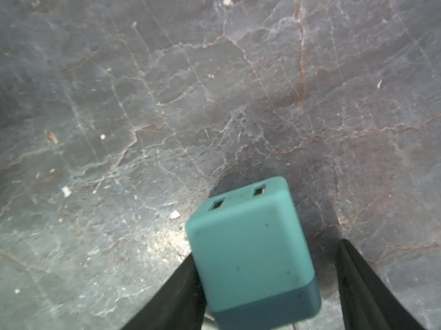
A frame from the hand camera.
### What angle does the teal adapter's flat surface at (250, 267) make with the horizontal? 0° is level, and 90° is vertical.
5°

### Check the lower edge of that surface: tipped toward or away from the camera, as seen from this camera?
Away from the camera

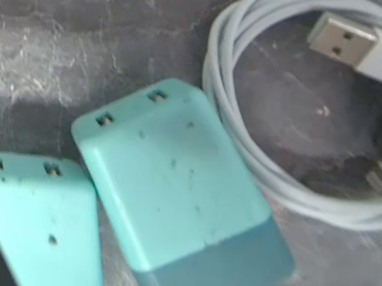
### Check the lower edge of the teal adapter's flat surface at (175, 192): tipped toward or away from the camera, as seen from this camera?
Away from the camera

